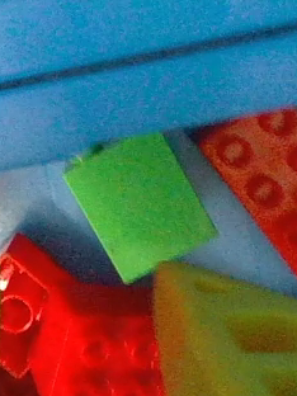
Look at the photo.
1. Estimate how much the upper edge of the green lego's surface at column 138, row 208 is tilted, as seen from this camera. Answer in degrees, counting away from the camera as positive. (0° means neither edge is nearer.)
-16
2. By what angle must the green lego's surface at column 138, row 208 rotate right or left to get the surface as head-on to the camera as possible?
turn it left by 3°
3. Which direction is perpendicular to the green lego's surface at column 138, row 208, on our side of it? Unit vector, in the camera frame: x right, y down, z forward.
(0.07, 0.26, -0.96)
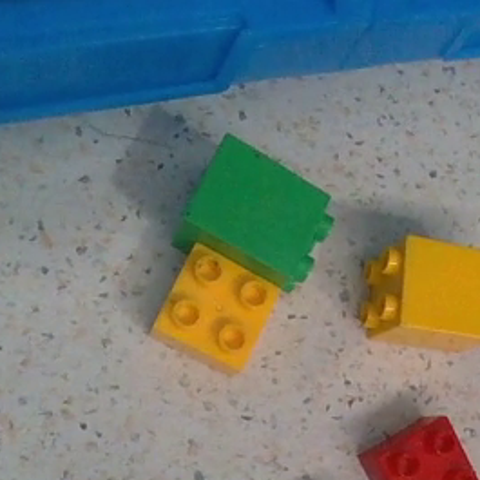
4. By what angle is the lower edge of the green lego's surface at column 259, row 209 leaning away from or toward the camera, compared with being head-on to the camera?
toward by 18°
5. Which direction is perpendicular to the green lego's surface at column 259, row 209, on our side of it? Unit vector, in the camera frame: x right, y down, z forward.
(0.19, -0.26, -0.95)
